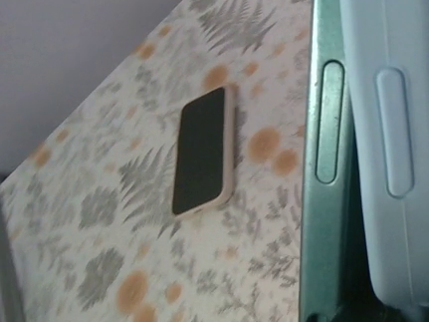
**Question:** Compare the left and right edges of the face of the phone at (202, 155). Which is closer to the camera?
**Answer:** Right

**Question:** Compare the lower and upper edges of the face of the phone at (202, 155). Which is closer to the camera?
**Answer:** Lower

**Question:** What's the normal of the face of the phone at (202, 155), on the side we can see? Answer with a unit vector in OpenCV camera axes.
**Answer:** (-0.69, -0.36, -0.62)

